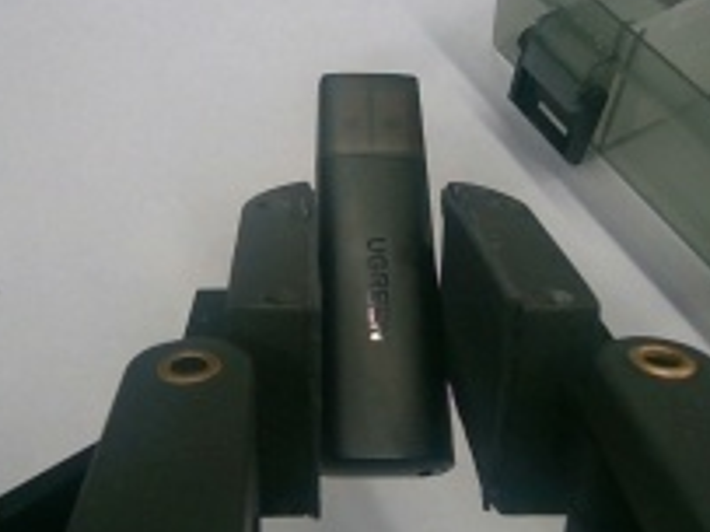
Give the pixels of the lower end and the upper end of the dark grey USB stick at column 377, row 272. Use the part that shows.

column 397, row 473 and column 357, row 72

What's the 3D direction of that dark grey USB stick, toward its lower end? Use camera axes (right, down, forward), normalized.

(0.07, 0.85, -0.52)

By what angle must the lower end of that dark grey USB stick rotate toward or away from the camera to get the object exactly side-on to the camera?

Turn it 33° away from the camera

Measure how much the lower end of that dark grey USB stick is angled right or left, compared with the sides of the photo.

6° right

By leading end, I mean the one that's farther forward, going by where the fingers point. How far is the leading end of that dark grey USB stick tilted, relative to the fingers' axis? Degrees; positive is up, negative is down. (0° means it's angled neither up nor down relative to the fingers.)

40

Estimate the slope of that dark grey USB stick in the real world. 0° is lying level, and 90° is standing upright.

0°

